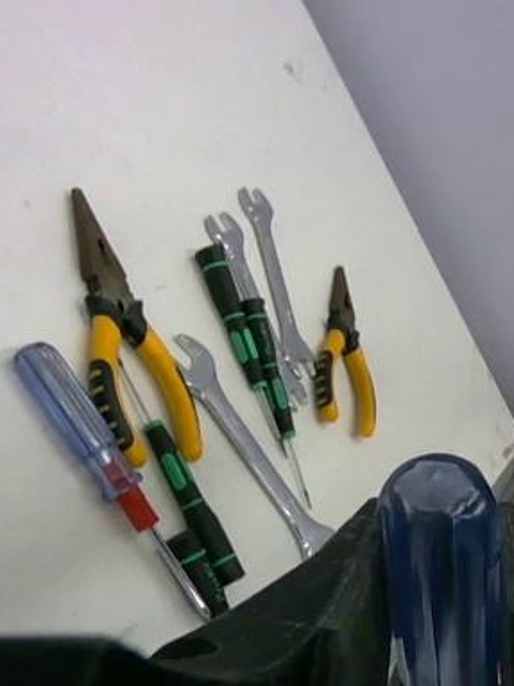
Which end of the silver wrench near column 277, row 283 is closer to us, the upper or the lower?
Lower
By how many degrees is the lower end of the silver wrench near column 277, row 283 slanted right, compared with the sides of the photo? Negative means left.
15
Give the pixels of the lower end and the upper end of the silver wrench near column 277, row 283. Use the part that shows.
column 301, row 374 and column 251, row 186
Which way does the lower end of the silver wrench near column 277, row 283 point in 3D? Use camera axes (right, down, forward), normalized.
[0.21, 0.91, -0.36]
